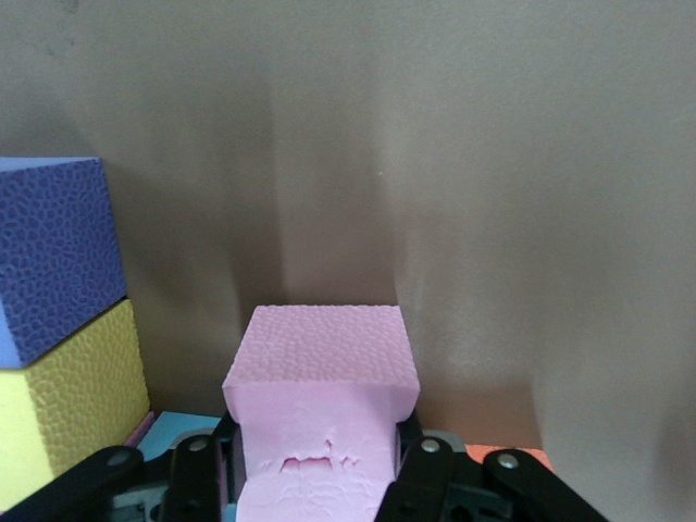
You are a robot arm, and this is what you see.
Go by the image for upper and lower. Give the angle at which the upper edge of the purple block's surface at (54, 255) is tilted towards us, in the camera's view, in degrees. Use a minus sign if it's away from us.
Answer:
0
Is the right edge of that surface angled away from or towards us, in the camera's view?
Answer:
Away.
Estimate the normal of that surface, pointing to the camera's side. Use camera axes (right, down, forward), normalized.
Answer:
x=1.00, y=0.01, z=-0.08
